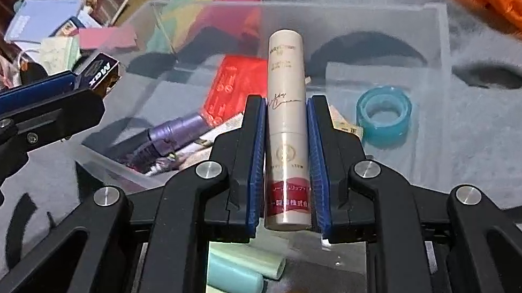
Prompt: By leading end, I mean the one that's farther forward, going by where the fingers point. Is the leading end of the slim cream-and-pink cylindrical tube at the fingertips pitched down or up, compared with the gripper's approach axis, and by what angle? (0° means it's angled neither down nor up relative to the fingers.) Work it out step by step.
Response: Ends: upper (285, 29); lower (290, 231)
Axis, lower to upper (right, down, forward): [0.03, -0.89, 0.46]
Fingers: [0.05, -0.58, 0.81]
Result: 26 degrees up

